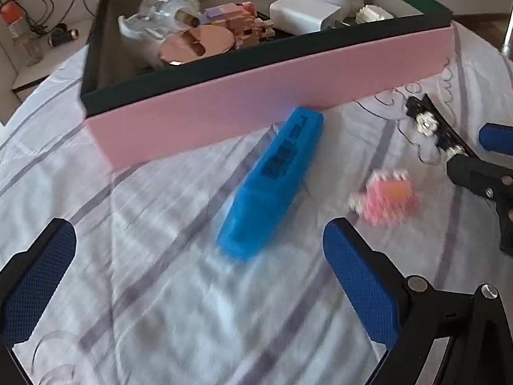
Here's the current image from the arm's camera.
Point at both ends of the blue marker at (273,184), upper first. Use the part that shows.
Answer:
(312,109) and (230,256)
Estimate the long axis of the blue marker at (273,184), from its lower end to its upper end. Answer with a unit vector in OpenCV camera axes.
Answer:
(0.44, -0.74, 0.52)
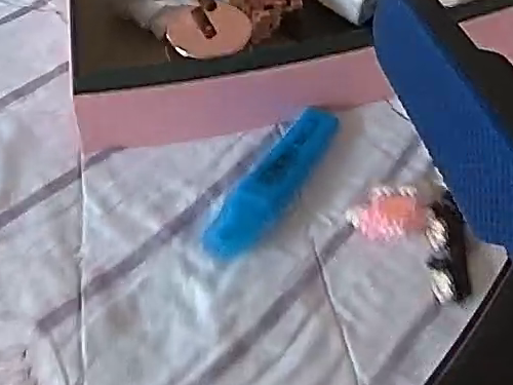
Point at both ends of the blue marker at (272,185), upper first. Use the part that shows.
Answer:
(328,109) and (213,258)
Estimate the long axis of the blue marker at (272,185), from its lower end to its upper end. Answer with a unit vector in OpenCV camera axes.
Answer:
(0.50, -0.68, 0.53)
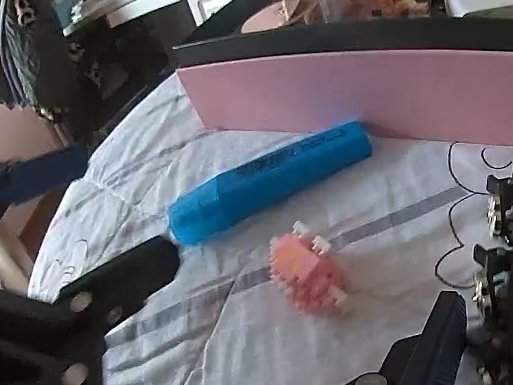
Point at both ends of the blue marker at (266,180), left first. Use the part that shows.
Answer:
(170,231) and (367,135)
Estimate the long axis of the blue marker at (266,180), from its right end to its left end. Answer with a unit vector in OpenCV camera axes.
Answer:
(-0.90, 0.41, 0.12)
